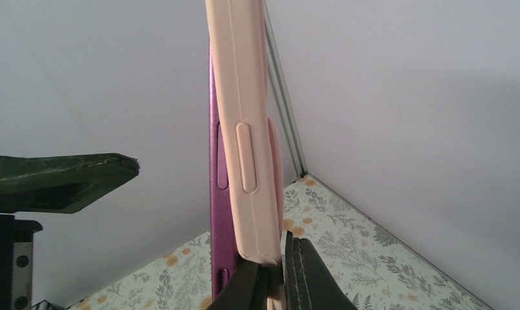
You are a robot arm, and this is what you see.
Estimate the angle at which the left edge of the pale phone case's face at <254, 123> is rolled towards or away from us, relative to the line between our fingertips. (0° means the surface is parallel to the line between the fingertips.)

towards by 5°

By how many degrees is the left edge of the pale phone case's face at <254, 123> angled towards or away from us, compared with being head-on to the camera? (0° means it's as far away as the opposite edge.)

away by 1°

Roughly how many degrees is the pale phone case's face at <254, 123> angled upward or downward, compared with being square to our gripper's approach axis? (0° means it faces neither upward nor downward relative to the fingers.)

up by 15°

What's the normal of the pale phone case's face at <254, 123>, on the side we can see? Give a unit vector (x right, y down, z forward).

x=0.00, y=0.18, z=-0.98

